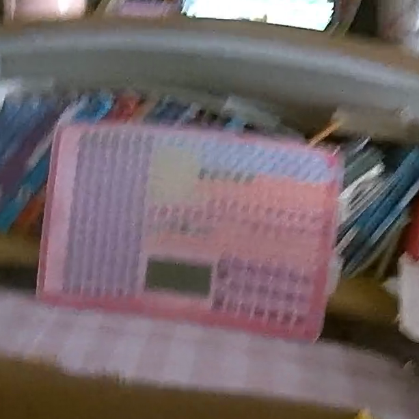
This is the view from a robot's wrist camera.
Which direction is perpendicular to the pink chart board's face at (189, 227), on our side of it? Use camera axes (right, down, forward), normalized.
(-0.06, -0.15, -0.99)
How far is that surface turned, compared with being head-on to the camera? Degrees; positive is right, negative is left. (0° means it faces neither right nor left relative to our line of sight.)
-6
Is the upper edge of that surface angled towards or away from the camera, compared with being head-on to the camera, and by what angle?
7 degrees away from the camera.
